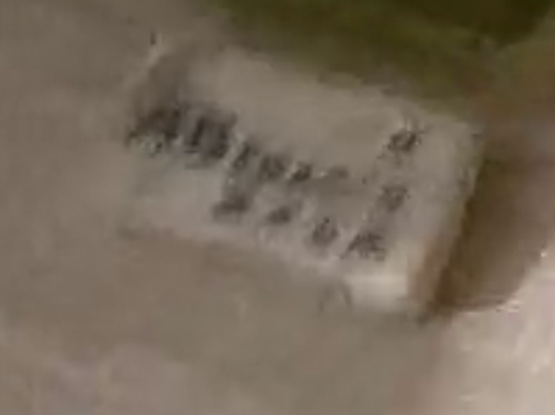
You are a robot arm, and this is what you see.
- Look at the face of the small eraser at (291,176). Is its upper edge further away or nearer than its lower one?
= Further away
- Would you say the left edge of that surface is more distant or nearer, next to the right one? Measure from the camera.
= More distant
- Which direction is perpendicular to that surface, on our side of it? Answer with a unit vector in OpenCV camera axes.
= x=-0.21, y=-0.29, z=-0.94
